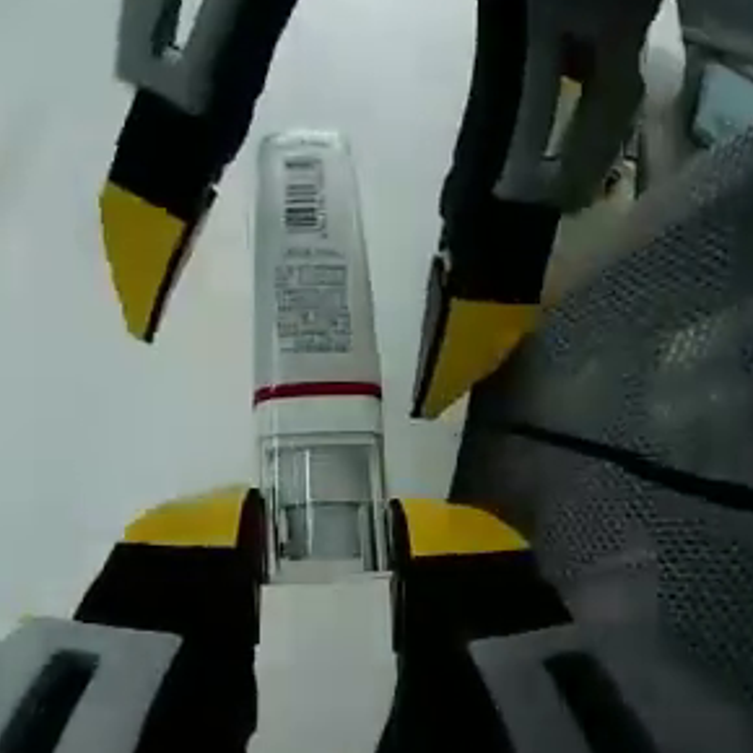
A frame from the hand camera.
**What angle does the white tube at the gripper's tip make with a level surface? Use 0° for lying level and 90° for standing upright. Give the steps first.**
Ends: upper (301, 129); lower (336, 578)
Axis, lower to upper (right, down, forward): [-0.11, -0.96, 0.26]
Up: [-0.01, -0.27, -0.96]
Result: 0°.

